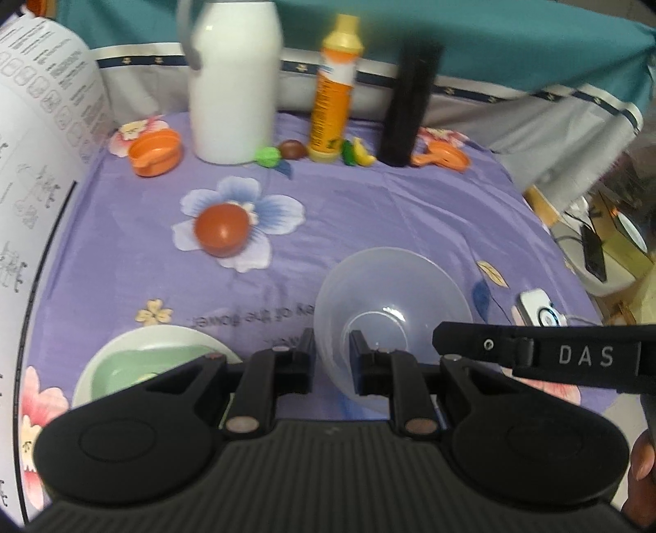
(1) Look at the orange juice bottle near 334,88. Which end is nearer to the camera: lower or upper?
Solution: Upper
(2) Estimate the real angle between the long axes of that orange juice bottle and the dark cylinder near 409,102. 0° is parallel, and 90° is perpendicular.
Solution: 2°
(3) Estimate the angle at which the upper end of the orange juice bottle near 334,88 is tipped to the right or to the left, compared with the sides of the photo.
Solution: Right by 11°
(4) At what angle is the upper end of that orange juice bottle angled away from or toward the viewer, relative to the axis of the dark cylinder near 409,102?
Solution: Away by 1°
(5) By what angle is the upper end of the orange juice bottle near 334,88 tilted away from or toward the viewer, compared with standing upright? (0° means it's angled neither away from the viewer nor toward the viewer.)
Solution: Away by 4°
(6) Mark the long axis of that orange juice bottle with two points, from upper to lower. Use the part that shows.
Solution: 349,15 and 320,162
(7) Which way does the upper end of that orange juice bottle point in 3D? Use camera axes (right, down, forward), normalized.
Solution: [0.17, -0.65, -0.74]
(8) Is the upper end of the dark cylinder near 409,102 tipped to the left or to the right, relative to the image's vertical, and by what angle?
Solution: Right by 16°
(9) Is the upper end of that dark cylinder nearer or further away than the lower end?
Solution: Nearer
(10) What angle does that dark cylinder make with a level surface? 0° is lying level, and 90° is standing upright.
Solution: 87°
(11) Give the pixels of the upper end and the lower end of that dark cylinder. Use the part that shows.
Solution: 426,40 and 390,165
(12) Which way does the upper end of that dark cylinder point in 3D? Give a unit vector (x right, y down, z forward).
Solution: [0.14, -0.65, -0.75]
